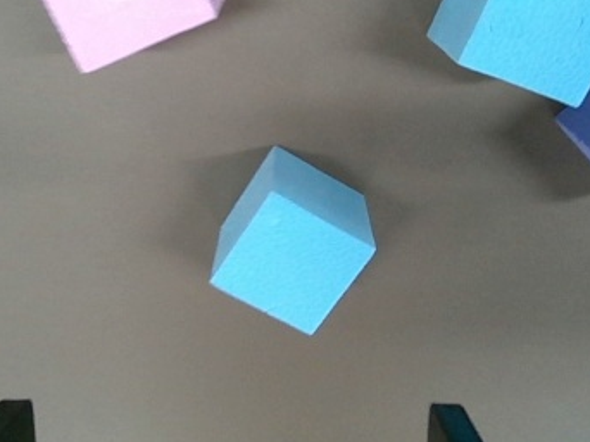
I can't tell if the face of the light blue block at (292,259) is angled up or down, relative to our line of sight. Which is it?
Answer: down
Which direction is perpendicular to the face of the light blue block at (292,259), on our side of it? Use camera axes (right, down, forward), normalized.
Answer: x=0.03, y=0.45, z=-0.89
